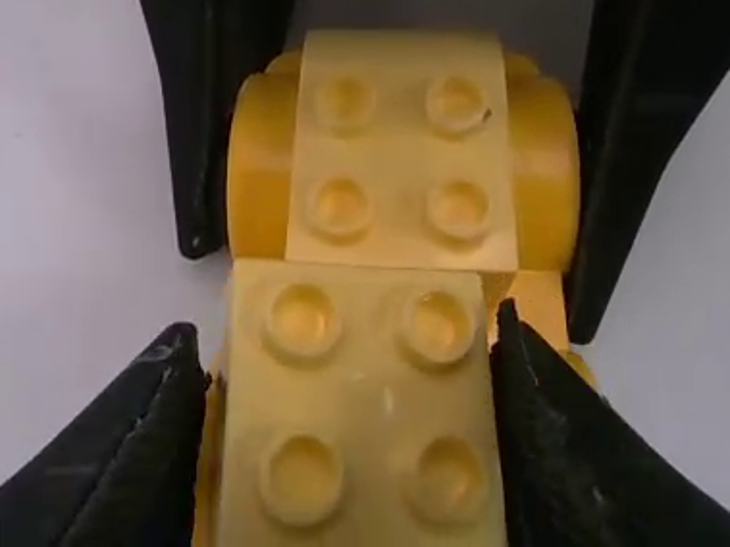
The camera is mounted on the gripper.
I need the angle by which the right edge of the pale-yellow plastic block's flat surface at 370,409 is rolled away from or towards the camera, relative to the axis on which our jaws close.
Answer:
1 degree away
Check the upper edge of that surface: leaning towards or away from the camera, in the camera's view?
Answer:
away
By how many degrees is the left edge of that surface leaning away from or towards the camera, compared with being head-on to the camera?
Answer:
3 degrees towards
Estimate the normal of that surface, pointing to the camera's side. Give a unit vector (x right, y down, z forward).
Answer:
[0.04, -0.31, -0.95]
